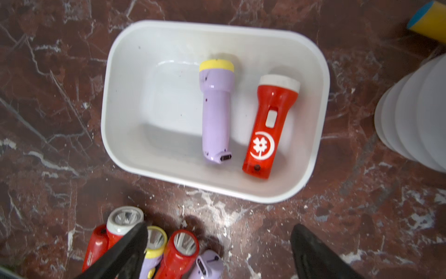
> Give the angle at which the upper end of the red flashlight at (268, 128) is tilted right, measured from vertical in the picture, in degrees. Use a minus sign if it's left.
15
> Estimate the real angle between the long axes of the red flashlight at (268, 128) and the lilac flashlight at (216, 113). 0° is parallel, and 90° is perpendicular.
14°
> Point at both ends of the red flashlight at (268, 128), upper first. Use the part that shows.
(282, 75) and (255, 176)
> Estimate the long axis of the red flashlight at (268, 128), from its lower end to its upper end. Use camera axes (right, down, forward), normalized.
(0.22, -0.95, -0.21)
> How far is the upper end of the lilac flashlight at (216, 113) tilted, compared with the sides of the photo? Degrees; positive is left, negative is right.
-2
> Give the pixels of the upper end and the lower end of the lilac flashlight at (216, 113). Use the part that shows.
(218, 59) and (215, 163)
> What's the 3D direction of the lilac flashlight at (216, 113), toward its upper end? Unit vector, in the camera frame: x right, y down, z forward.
(0.03, -1.00, -0.05)
